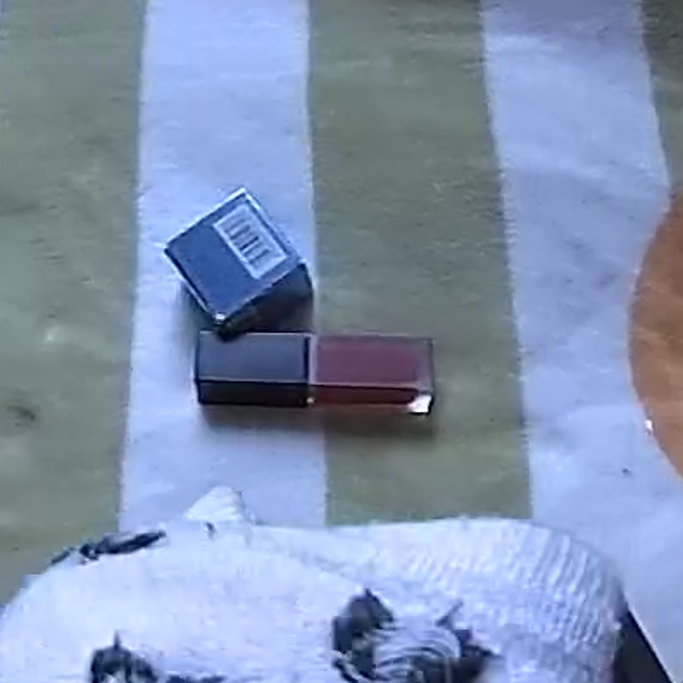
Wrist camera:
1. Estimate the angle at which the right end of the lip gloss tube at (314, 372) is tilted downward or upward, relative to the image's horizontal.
Down by 1 deg
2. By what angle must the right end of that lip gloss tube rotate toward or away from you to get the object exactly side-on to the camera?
0 deg
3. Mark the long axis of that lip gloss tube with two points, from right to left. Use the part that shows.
(434, 373) and (194, 370)
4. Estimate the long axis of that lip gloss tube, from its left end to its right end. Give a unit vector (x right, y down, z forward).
(1.00, 0.01, 0.02)
